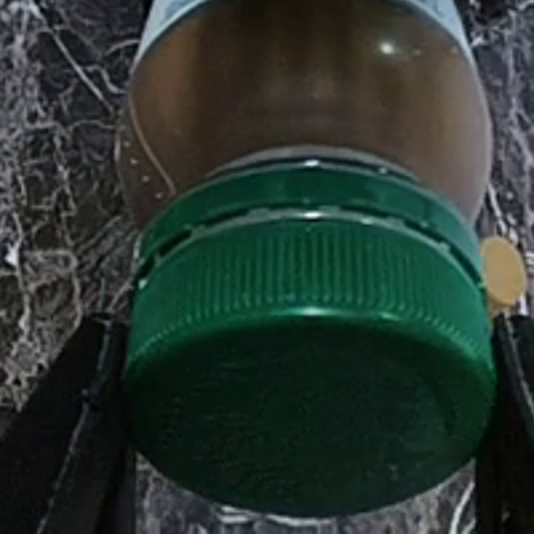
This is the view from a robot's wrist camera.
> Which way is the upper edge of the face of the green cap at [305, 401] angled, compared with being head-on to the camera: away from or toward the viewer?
toward the viewer
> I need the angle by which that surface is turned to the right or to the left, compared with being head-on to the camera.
0 degrees
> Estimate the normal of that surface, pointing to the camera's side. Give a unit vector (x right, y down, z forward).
x=-0.03, y=0.67, z=-0.74
